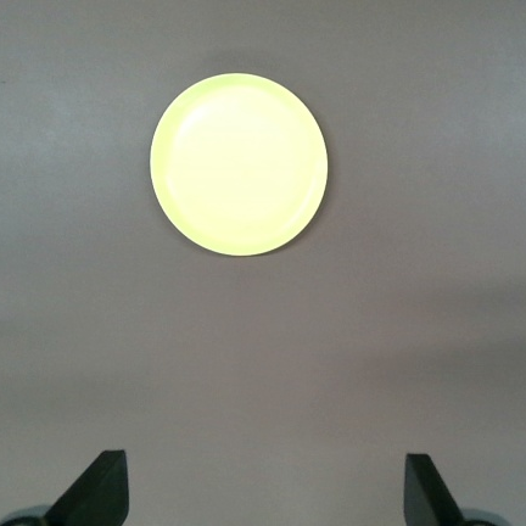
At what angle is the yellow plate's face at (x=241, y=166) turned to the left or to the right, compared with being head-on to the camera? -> left by 7°
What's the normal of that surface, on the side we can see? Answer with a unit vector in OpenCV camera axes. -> x=-0.08, y=0.17, z=-0.98
